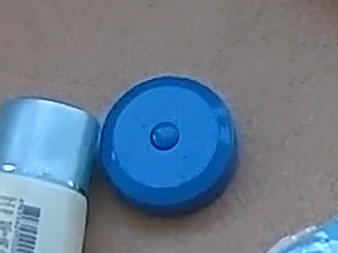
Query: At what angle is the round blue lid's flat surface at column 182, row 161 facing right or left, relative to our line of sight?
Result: left by 11 degrees
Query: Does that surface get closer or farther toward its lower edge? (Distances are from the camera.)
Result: closer
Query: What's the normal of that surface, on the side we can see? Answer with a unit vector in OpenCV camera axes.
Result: [-0.19, -0.42, -0.89]
